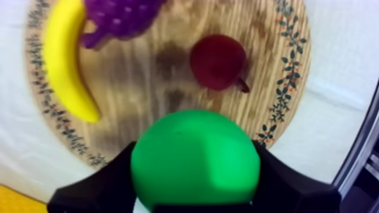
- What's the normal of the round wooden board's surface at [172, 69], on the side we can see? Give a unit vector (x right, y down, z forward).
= [-0.04, 0.30, -0.95]
